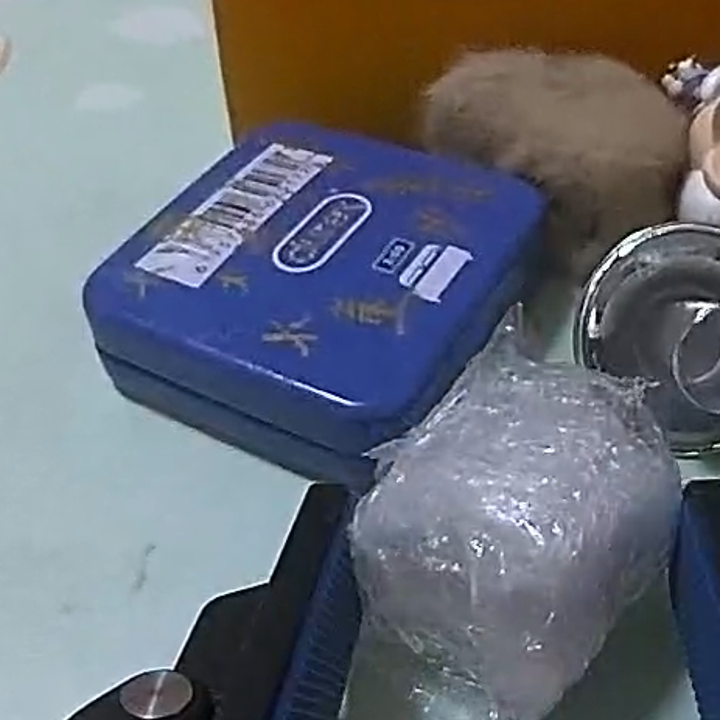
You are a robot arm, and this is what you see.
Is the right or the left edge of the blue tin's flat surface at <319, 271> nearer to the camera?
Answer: Right
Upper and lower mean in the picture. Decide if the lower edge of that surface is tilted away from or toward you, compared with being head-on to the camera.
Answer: Toward
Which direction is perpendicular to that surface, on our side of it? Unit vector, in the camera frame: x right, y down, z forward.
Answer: x=-0.09, y=-0.68, z=-0.73
